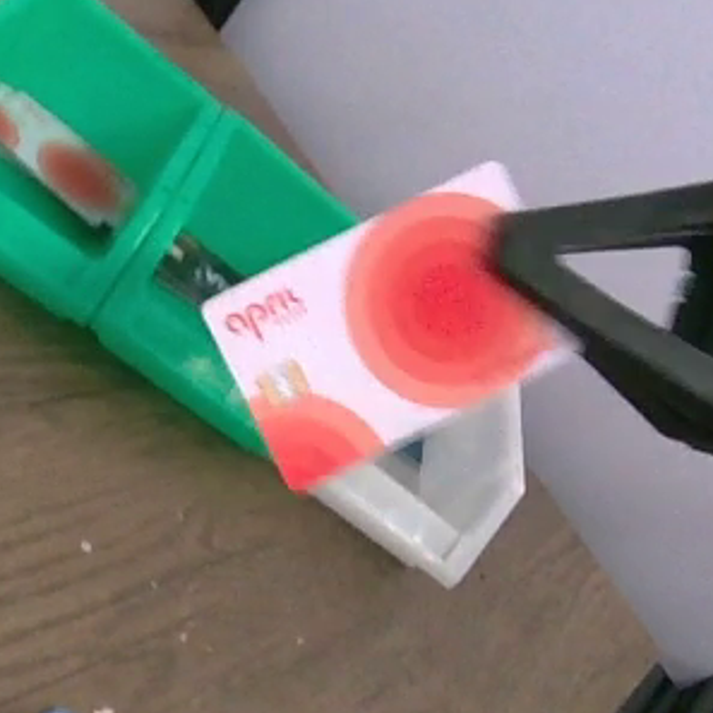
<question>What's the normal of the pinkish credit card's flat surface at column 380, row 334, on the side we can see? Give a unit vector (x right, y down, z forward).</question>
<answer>x=0.14, y=-0.10, z=-0.98</answer>
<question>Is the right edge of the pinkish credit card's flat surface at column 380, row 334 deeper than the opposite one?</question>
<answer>yes</answer>
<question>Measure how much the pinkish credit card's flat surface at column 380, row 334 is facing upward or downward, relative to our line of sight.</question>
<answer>7° up</answer>
